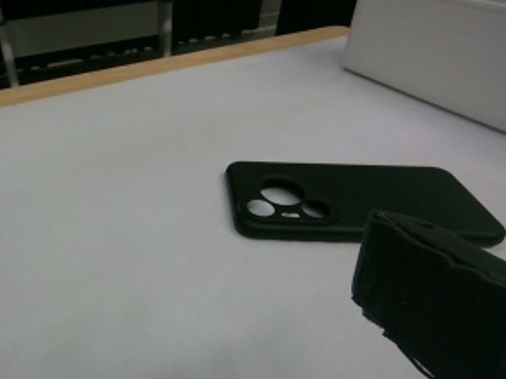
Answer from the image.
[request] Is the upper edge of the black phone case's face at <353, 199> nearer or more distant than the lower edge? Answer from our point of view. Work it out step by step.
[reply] Normal (right, down, forward): [0.18, -0.79, -0.59]
Result: More distant
